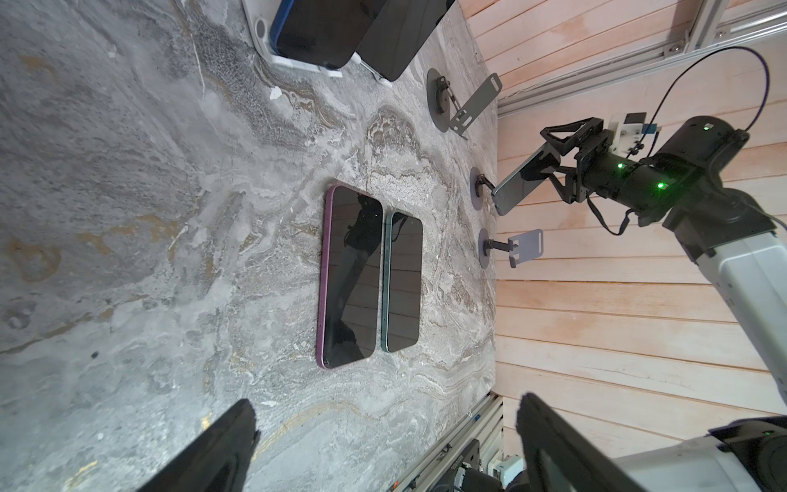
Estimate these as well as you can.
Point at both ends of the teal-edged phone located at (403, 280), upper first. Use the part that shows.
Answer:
(405, 211) and (400, 352)
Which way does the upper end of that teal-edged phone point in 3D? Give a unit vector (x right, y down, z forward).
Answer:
x=0.04, y=-0.99, z=0.09
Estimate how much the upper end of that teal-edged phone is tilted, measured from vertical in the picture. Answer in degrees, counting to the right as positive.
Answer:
2
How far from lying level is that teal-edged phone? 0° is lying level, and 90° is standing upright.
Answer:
1 degree
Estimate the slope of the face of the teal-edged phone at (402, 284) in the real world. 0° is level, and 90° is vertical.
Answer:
1 degree
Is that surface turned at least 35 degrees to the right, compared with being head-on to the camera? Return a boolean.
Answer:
true
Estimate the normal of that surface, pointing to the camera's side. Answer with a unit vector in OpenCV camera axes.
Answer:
x=0.82, y=-0.02, z=-0.57
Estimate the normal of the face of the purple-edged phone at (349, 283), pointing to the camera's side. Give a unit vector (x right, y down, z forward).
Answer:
x=0.82, y=-0.02, z=-0.57
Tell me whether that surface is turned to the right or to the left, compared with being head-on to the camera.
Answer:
right
